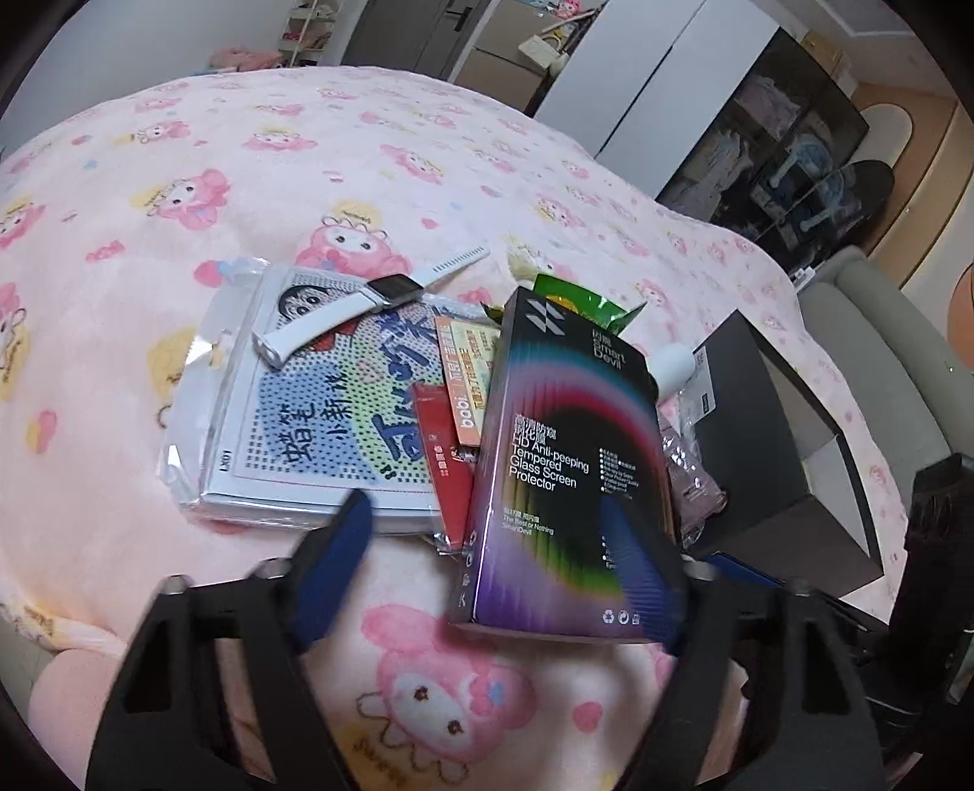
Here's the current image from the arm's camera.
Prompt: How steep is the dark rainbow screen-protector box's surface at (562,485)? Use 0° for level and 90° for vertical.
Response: 2°

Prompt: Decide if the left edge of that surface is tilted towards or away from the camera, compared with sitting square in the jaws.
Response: towards the camera

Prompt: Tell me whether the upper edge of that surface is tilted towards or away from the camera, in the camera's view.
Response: away from the camera

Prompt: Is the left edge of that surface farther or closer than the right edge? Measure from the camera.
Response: closer

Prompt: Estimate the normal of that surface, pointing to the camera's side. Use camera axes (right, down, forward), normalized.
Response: x=0.43, y=-0.54, z=-0.72

